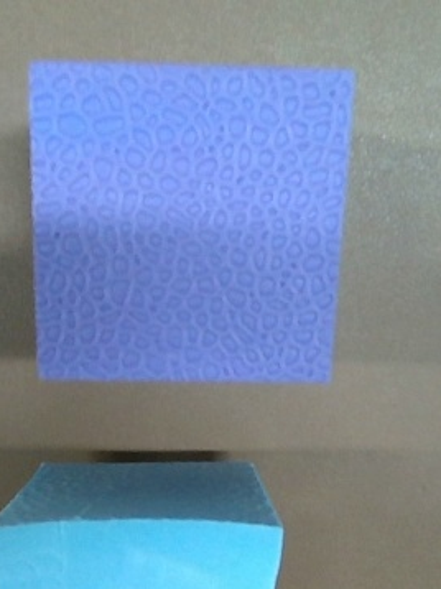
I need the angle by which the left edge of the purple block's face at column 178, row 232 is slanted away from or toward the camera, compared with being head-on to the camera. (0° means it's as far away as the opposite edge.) 1° toward
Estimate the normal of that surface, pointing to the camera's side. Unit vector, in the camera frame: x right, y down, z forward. x=0.09, y=0.13, z=-0.99
